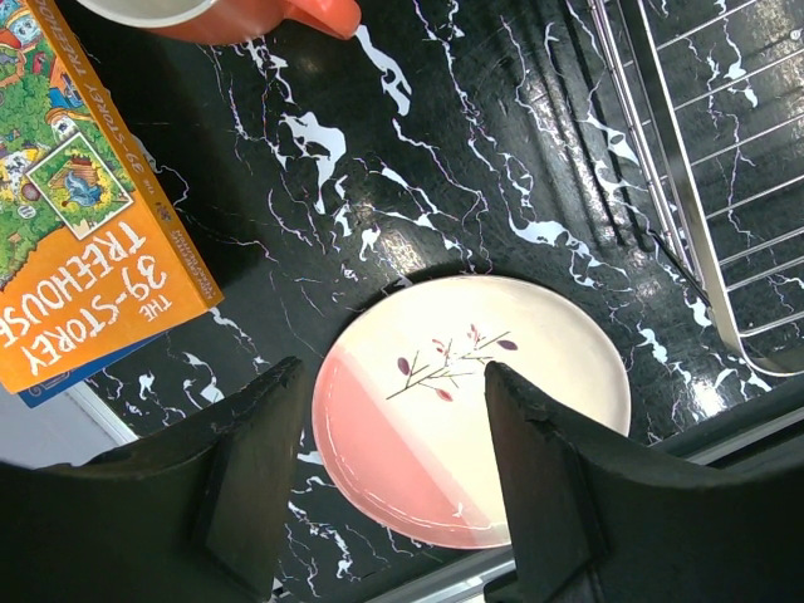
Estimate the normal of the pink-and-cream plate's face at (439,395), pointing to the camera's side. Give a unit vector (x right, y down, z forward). (-0.04, 0.34, -0.94)
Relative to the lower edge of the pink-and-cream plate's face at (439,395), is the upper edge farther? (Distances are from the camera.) No
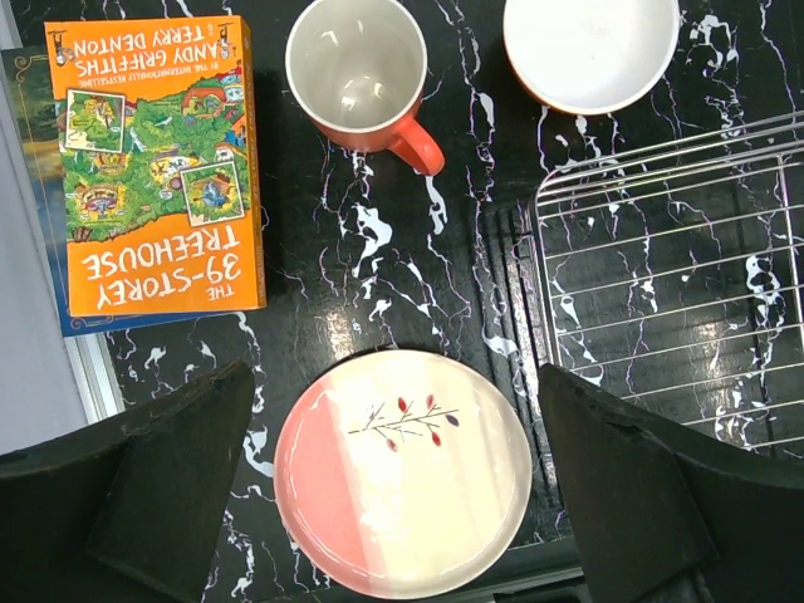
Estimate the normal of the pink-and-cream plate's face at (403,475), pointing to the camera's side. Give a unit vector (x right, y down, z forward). (0.00, 0.08, -1.00)
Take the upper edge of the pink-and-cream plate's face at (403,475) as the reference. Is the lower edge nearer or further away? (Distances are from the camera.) Further away
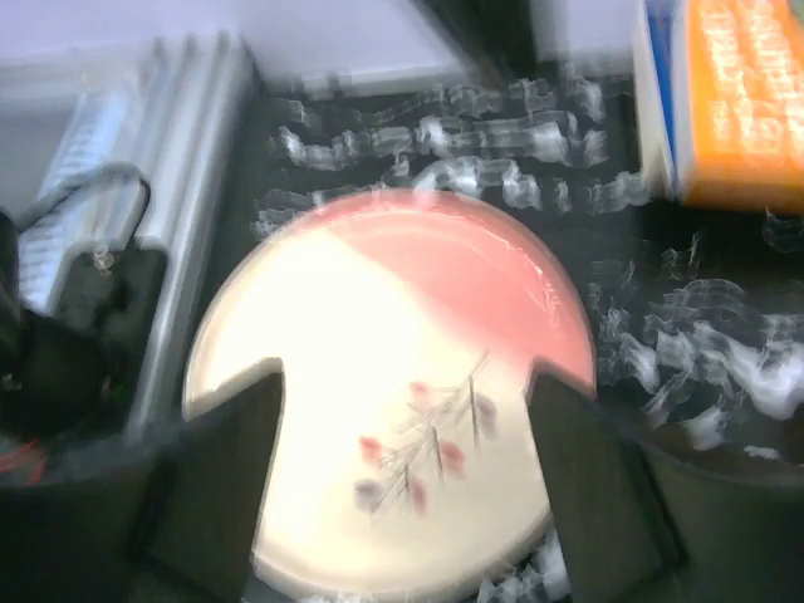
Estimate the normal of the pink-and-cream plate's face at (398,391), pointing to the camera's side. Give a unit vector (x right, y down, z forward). (-0.14, -0.43, -0.89)
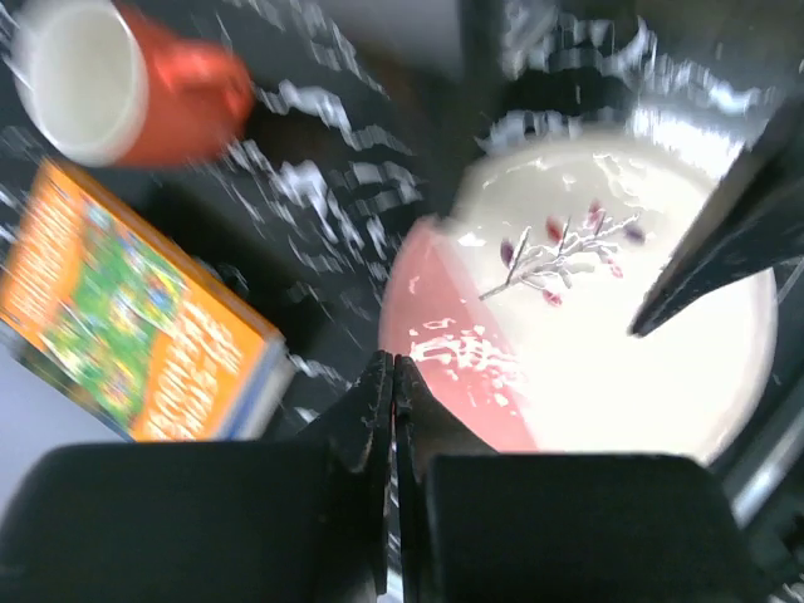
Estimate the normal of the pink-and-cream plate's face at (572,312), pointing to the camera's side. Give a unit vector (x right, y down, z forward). (-0.29, 0.13, -0.95)
